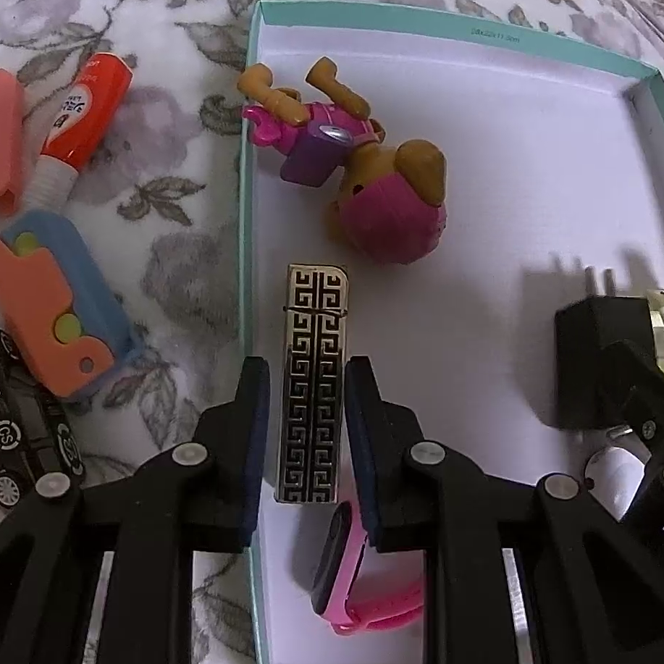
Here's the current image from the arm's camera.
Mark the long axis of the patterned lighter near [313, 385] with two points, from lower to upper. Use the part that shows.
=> [308, 503] and [316, 265]
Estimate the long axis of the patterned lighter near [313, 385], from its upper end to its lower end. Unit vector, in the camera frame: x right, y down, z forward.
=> (-0.02, 0.99, -0.11)
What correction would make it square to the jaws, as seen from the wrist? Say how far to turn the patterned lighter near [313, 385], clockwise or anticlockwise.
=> Turn it 2 degrees anticlockwise
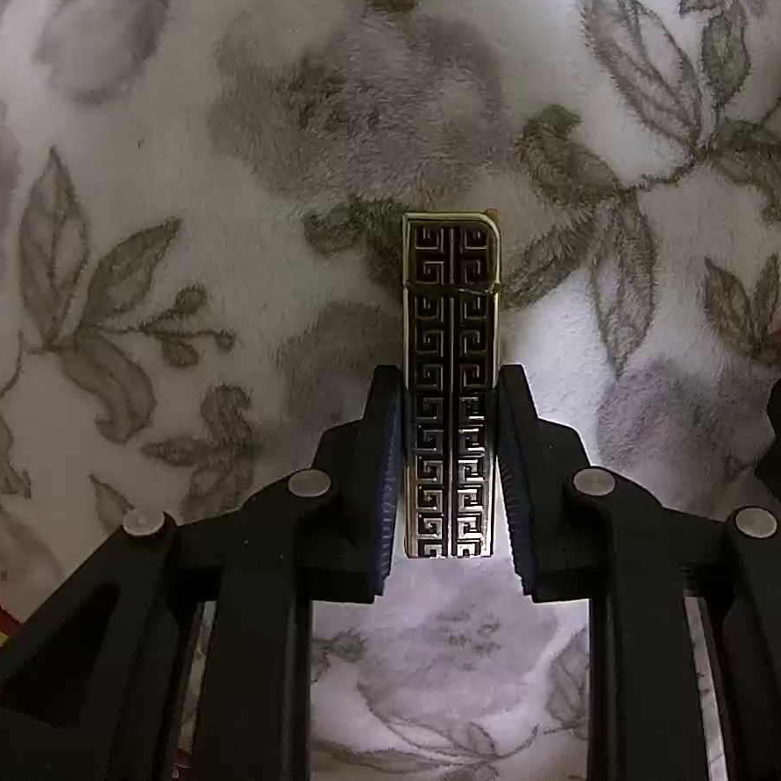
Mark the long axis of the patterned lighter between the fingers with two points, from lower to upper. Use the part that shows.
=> [450, 558] and [449, 212]
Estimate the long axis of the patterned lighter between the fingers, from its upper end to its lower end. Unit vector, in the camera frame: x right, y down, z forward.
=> (0.02, 0.96, 0.27)
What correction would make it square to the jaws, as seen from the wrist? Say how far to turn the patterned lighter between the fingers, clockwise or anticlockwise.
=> Turn it 1 degree clockwise
